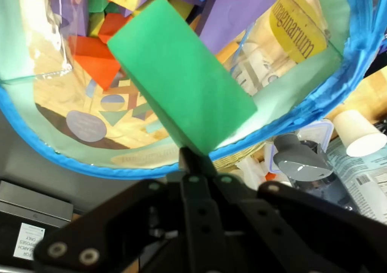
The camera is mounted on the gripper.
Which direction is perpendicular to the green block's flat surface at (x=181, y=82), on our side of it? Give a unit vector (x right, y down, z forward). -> [0.13, 0.04, -0.99]
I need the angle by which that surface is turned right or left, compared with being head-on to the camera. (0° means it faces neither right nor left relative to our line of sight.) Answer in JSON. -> {"direction": "right", "degrees": 5}
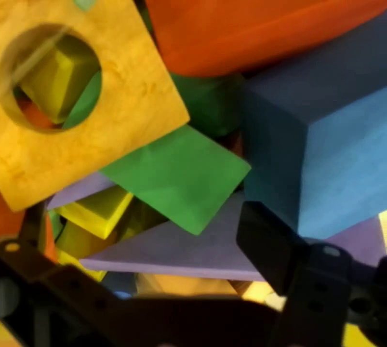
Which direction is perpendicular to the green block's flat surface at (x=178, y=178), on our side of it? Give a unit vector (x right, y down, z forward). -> [0.14, 0.24, -0.96]
